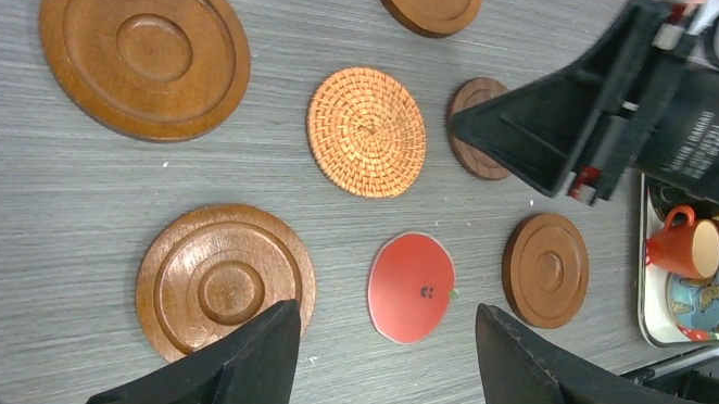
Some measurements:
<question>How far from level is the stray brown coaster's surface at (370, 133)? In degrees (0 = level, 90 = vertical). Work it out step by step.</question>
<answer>Normal (right, down, forward): x=0.45, y=-0.10, z=-0.89
Up: x=0.45, y=-0.10, z=-0.89
Result: 1°</answer>
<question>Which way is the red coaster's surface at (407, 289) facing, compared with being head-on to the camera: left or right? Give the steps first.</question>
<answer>Normal (right, down, forward): x=0.45, y=-0.10, z=-0.89
Result: right</answer>
